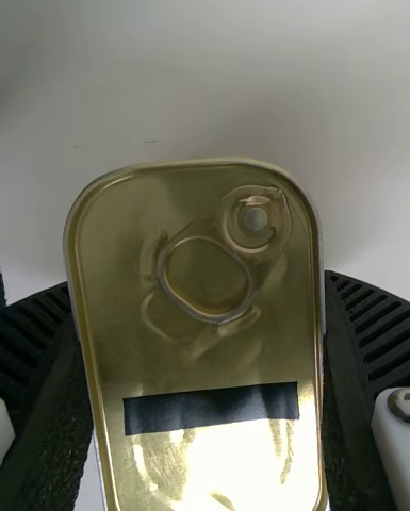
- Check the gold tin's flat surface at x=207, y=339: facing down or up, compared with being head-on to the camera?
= down
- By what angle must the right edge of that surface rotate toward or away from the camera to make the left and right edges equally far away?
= turn it away from the camera by 1 degree
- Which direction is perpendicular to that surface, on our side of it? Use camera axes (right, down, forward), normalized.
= [-0.02, 0.12, -0.99]
